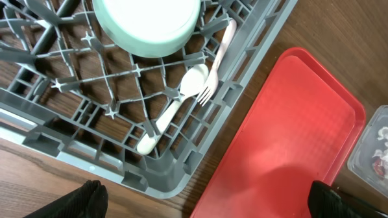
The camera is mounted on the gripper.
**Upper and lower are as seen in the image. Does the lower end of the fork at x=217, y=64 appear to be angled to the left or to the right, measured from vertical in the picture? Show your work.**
Ends: lower x=202, y=106; upper x=233, y=19
Result: To the left.

